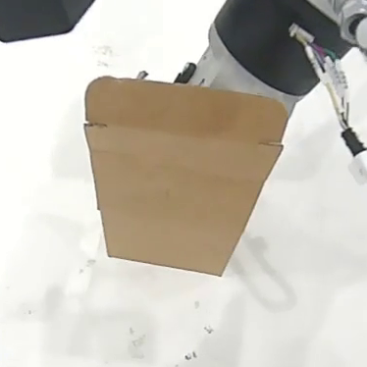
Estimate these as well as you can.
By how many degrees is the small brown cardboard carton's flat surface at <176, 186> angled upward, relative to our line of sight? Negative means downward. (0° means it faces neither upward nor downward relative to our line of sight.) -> -60
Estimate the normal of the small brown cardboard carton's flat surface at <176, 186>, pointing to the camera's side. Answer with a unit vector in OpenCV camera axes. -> (-0.14, 0.85, -0.51)
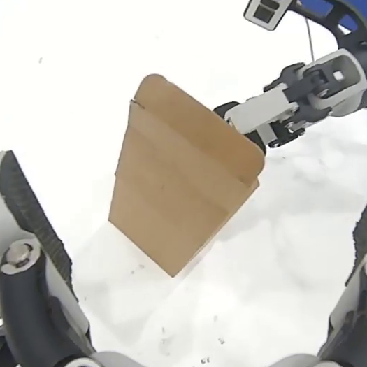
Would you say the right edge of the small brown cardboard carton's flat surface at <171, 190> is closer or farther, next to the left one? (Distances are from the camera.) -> Closer
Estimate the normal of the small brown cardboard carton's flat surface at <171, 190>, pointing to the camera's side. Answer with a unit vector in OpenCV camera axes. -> (-0.57, 0.60, -0.56)
